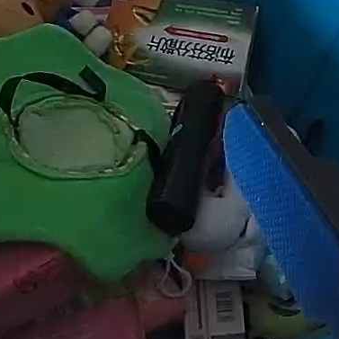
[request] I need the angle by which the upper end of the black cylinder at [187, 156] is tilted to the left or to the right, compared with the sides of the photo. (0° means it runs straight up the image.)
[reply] to the right by 18 degrees
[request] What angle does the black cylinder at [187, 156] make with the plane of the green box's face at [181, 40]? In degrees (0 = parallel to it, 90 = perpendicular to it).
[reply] 44 degrees
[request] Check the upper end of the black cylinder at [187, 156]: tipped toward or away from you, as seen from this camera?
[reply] away from me
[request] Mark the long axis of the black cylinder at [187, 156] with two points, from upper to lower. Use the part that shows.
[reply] [211, 78] and [161, 233]
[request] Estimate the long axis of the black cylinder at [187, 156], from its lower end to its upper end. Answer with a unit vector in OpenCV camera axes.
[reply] x=0.22, y=-0.66, z=0.72
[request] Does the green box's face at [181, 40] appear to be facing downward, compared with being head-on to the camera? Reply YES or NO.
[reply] NO
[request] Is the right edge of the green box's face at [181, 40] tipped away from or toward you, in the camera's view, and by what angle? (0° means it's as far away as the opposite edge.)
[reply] toward me by 12 degrees
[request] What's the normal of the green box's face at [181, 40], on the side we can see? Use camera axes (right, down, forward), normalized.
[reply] x=-0.20, y=-0.07, z=-0.98
